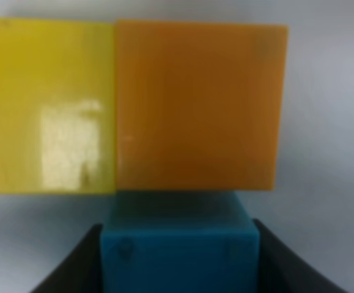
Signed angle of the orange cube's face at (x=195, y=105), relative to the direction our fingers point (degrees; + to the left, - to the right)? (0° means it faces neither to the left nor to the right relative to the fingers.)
0
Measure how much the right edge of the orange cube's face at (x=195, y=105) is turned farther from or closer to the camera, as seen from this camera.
Farther by 8°
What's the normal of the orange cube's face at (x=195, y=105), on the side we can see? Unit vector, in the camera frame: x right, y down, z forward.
[0.09, 0.16, -0.98]
